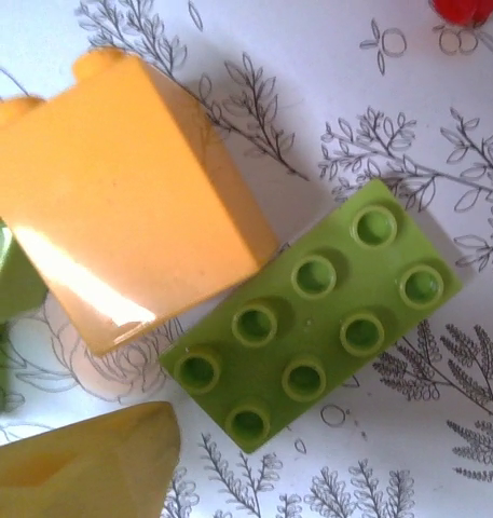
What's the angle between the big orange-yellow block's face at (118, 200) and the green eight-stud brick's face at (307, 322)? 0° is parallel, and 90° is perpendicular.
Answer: 3 degrees
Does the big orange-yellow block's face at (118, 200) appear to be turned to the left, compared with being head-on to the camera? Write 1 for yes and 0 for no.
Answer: 1
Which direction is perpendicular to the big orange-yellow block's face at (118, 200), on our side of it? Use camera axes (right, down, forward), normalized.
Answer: x=-0.16, y=0.16, z=-0.97
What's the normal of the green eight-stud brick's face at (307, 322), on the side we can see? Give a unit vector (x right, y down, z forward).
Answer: x=-0.18, y=0.11, z=-0.98
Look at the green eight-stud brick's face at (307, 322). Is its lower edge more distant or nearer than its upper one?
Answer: more distant
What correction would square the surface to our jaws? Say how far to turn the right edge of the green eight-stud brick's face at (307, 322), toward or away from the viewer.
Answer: turn it 3 degrees toward the viewer
